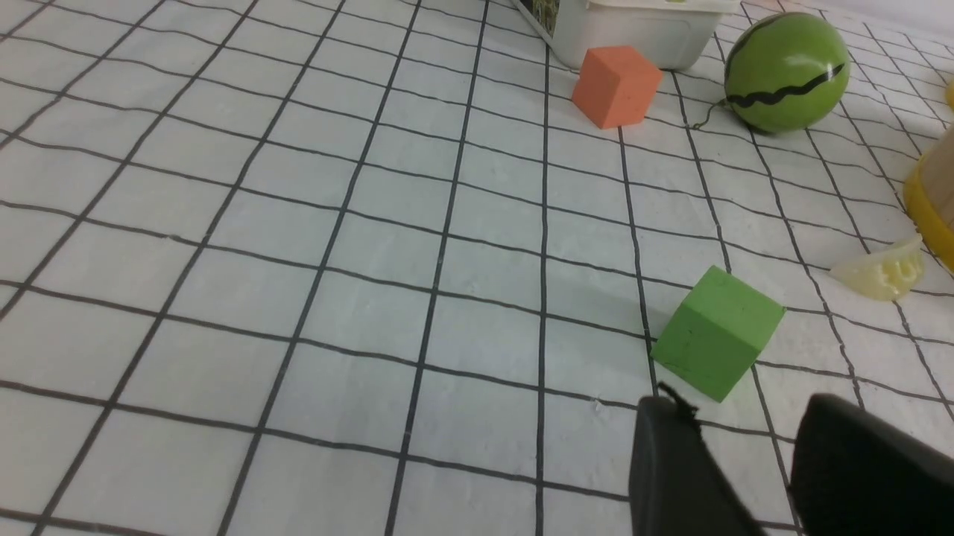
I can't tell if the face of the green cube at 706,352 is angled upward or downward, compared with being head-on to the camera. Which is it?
Down.
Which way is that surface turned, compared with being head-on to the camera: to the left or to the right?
Left.
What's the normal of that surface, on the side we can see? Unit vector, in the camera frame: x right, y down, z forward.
[-0.58, 0.42, -0.70]
